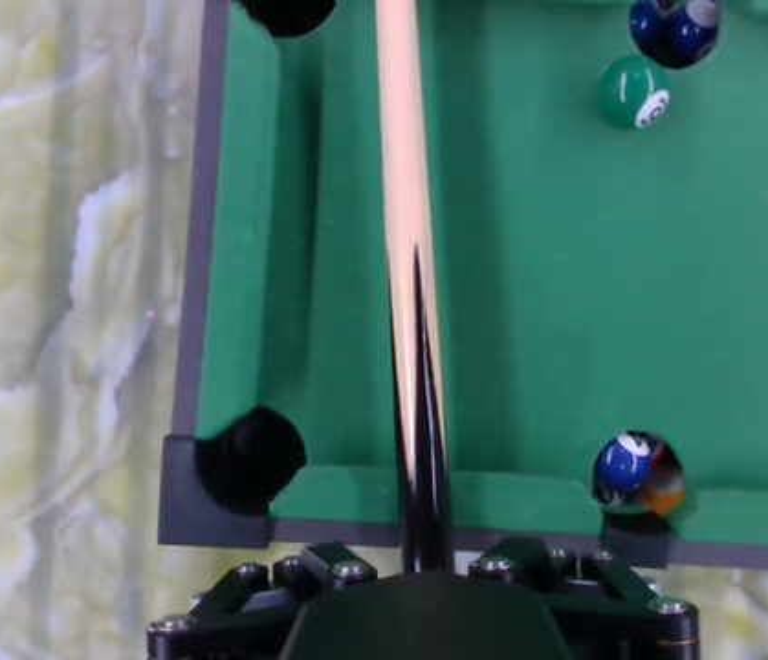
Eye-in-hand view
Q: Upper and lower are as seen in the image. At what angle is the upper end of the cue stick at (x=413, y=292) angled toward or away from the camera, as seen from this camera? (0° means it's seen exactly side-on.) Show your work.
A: Ends: upper (x=394, y=0); lower (x=430, y=572)
Axis, lower to upper (right, down, forward): [-0.06, -1.00, 0.04]
Result: Away by 5 degrees.
